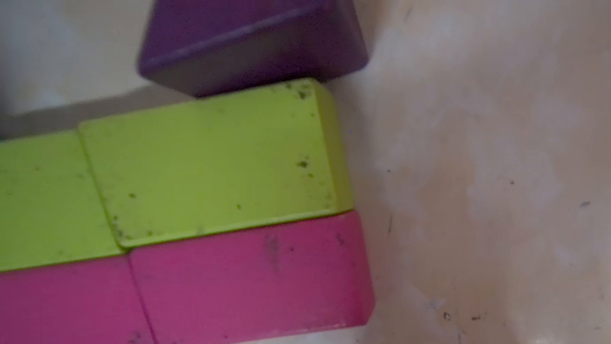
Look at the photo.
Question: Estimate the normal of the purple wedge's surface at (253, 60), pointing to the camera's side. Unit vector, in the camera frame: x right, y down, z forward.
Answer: (0.26, 0.95, -0.17)

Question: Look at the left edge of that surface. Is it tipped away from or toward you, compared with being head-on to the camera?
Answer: Toward me

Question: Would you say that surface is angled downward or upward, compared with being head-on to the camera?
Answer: Downward

